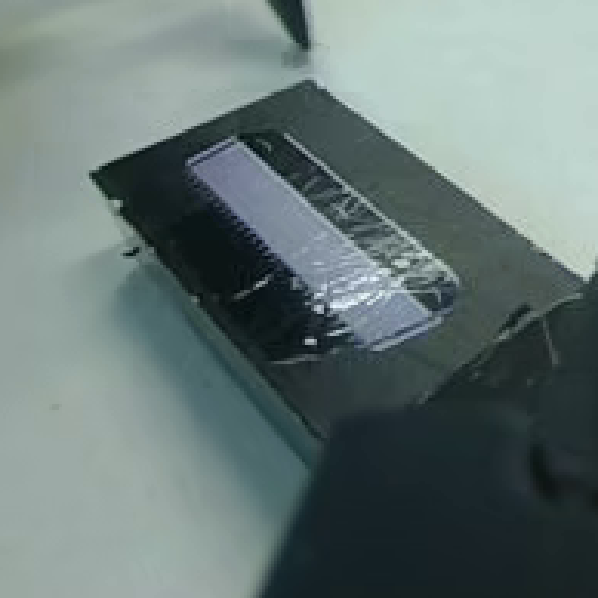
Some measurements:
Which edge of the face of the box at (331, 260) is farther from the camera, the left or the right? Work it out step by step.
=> Normal (right, down, forward): [-0.28, -0.62, -0.73]
Result: Left.
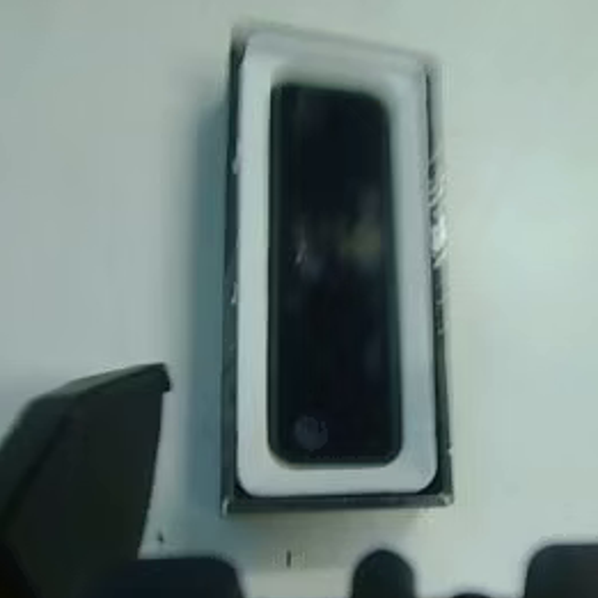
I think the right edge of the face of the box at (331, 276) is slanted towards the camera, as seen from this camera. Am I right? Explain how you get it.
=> Normal (right, down, forward): [0.14, -0.28, -0.95]
Result: No.
